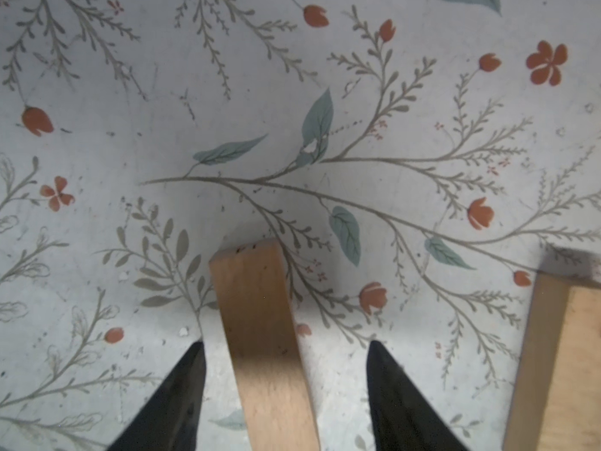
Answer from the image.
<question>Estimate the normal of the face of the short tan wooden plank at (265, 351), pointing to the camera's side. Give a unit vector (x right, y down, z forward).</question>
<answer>(0.07, 0.19, -0.98)</answer>
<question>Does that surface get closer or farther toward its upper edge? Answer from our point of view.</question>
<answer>closer</answer>
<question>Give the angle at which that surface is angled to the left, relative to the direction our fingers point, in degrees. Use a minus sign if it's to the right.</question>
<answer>0</answer>
